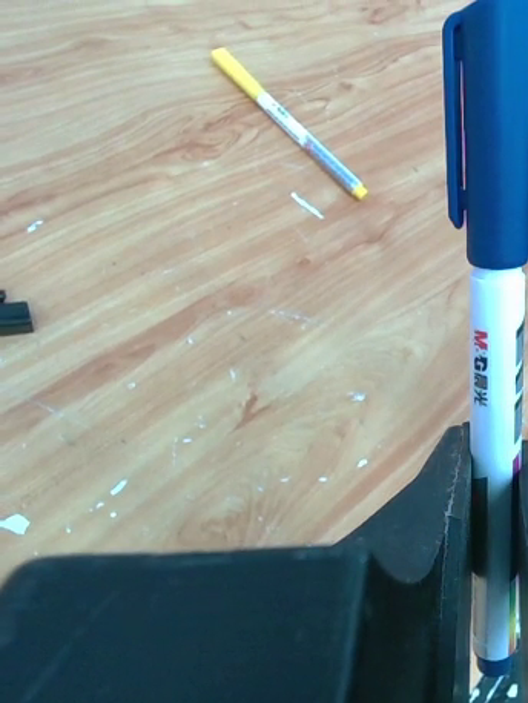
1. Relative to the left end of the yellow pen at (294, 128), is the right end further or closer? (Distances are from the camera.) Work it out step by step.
Ends: right (365, 196); left (212, 50)
Axis, left to right (right, down, forward): (0.71, 0.68, -0.17)
Result: closer
